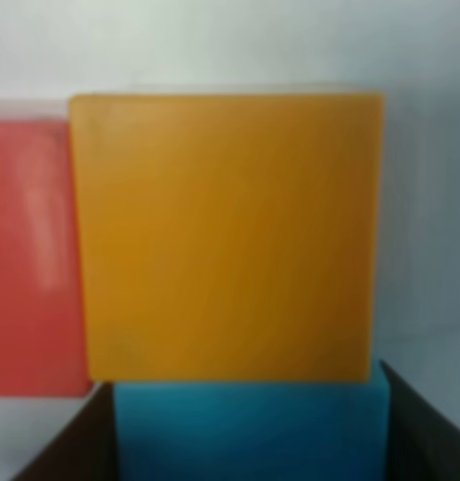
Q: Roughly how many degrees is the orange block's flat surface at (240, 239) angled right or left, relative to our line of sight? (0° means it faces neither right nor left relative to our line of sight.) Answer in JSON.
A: {"direction": "none", "degrees": 0}
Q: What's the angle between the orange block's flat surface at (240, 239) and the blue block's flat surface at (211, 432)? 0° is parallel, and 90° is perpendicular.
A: 6 degrees
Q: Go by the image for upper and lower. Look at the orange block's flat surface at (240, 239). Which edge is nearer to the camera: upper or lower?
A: Upper
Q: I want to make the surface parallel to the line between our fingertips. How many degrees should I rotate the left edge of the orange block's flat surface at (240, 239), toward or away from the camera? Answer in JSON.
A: {"turn": "toward", "degrees": 3}
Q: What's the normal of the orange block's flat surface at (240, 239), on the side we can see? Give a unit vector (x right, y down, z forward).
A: (-0.01, 0.25, -0.97)
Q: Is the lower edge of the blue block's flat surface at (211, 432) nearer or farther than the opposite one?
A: Farther
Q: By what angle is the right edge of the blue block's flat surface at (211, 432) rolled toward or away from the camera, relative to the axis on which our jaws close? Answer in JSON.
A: {"direction": "toward", "degrees": 4}
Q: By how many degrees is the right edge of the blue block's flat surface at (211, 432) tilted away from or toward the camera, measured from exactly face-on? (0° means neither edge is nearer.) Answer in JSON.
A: {"direction": "toward", "degrees": 4}
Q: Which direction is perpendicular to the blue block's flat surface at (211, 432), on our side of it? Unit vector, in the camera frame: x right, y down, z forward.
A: (-0.02, 0.35, -0.94)
